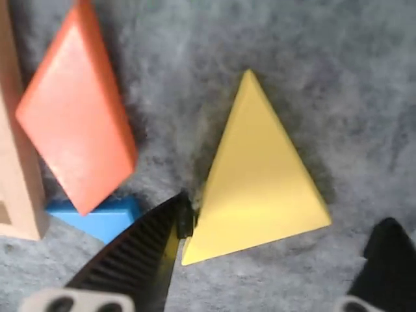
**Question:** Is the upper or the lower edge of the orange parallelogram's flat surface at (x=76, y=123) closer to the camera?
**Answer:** upper

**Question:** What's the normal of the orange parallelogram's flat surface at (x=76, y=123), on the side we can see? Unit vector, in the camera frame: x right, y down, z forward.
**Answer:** x=-0.04, y=0.70, z=-0.71

